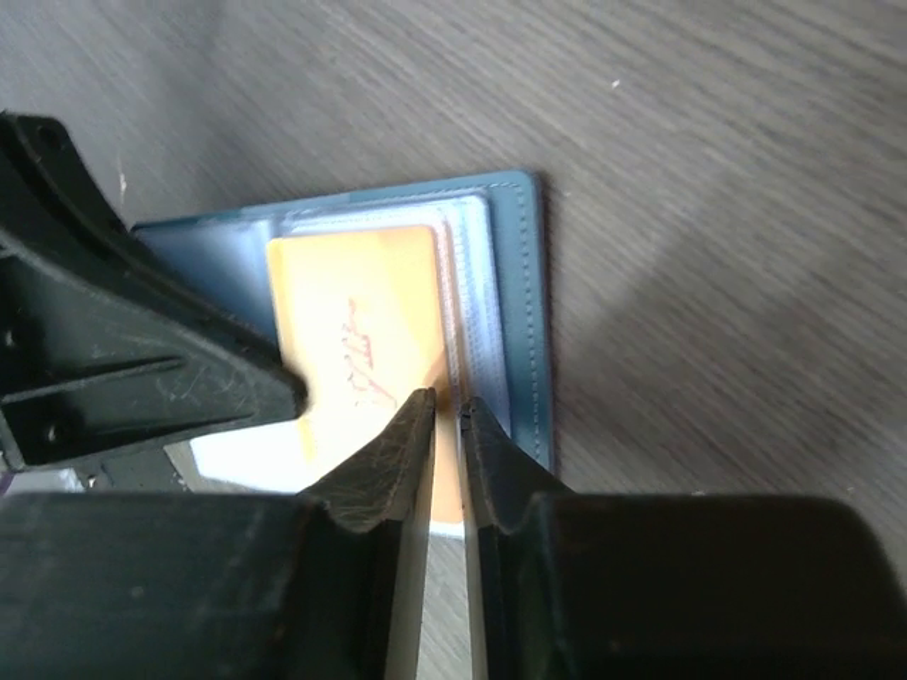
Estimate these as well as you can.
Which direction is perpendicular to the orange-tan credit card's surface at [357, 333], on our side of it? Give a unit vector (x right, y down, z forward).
[-0.43, 0.21, -0.88]

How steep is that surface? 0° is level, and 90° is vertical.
11 degrees

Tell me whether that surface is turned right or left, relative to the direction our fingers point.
Left

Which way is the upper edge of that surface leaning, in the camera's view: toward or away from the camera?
Toward

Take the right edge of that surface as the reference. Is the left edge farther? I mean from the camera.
Yes

